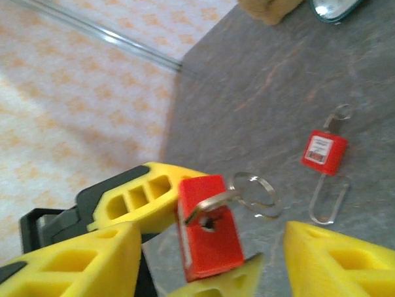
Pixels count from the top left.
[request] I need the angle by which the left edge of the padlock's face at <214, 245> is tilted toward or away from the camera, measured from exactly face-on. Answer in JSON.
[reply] {"direction": "toward", "degrees": 6}
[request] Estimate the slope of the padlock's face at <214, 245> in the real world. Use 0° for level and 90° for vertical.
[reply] 63°.
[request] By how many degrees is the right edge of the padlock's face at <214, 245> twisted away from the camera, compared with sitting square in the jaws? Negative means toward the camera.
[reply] 6
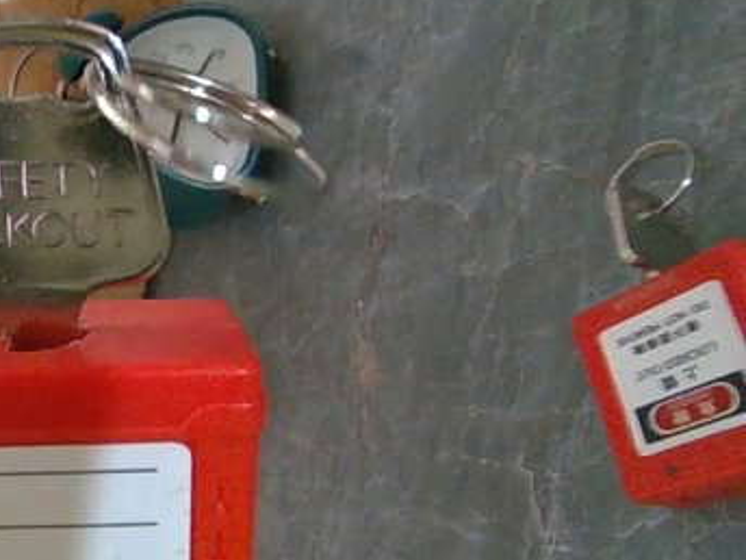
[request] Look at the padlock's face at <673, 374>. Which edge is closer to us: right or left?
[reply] The right edge.
